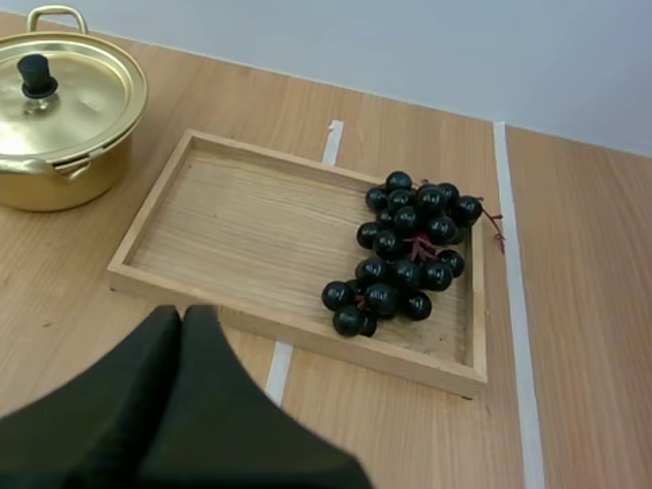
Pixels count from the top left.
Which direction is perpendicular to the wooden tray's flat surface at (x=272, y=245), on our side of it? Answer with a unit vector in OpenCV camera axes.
[0.19, -0.59, -0.79]
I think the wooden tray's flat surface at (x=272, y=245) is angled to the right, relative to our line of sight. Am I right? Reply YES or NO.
YES
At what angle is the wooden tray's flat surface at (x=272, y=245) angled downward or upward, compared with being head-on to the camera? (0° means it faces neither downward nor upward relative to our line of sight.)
36 degrees upward
